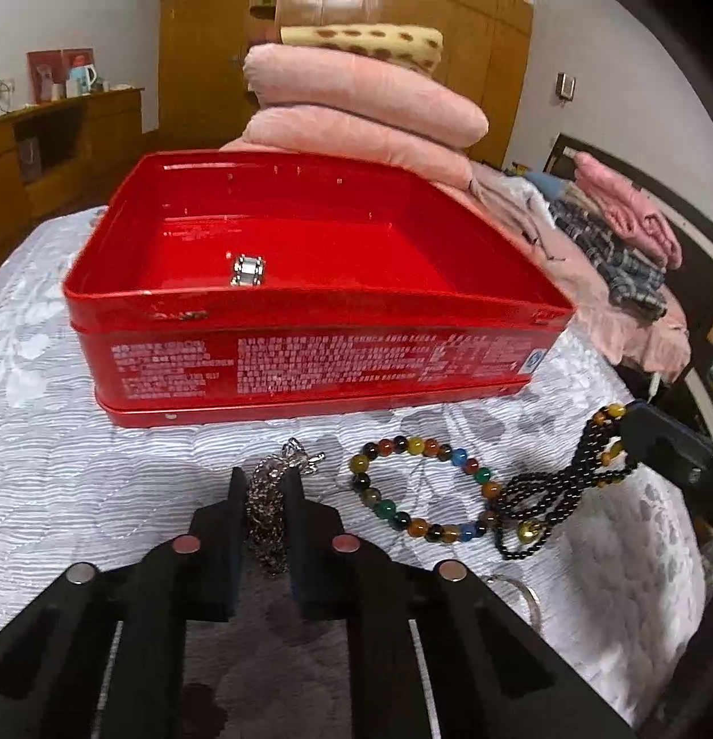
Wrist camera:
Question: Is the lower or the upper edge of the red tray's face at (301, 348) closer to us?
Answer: upper

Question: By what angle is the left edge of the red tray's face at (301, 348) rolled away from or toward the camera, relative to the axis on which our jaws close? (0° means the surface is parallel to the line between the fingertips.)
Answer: 8° toward

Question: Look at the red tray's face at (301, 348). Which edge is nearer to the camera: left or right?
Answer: left

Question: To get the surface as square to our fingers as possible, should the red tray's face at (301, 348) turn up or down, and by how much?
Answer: turn it 34° up

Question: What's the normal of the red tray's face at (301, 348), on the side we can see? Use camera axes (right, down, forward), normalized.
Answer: [0.31, 0.72, -0.62]

